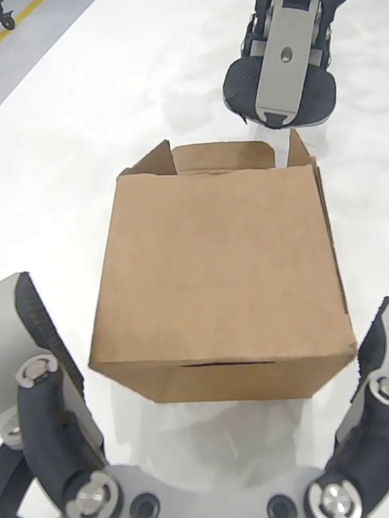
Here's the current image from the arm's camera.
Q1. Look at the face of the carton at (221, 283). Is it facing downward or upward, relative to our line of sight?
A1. up

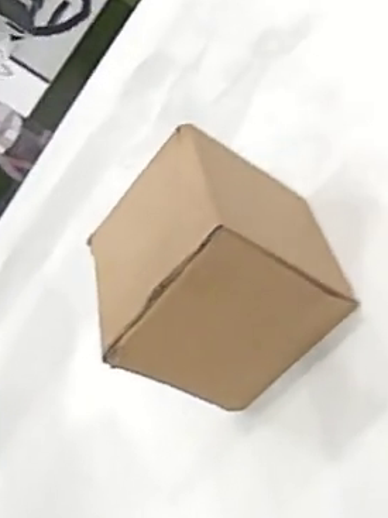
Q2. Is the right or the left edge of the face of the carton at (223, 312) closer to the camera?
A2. left

